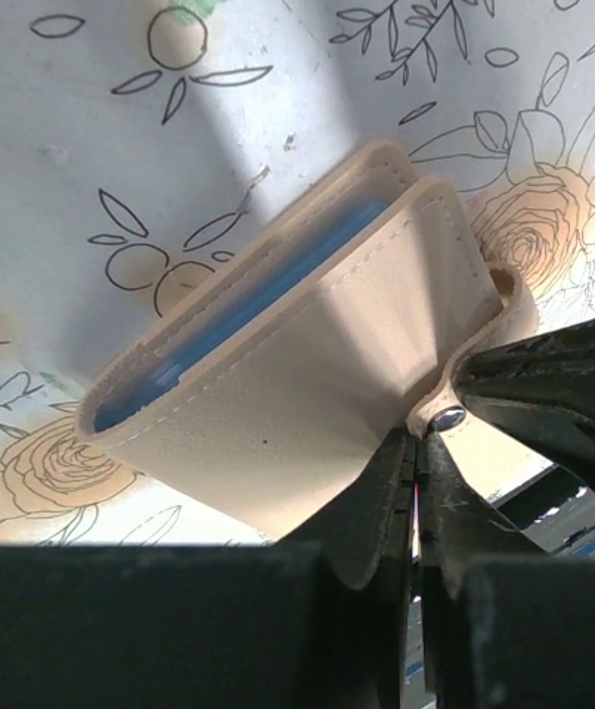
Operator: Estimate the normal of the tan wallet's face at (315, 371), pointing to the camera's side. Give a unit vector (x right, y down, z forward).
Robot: [0.38, 0.58, -0.72]
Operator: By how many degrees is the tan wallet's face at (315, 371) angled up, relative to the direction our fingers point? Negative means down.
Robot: 7
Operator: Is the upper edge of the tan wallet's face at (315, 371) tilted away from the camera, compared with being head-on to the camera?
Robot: No
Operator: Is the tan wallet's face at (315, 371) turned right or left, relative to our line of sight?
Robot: Right
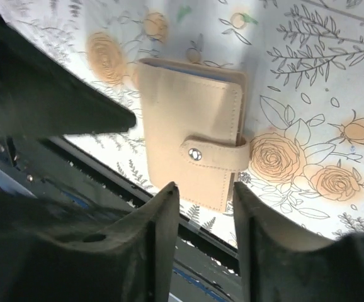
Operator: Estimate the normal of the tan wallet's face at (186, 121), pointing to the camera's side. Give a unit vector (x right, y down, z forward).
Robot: [-0.54, 0.44, -0.72]
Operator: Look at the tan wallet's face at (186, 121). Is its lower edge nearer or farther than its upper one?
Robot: Farther
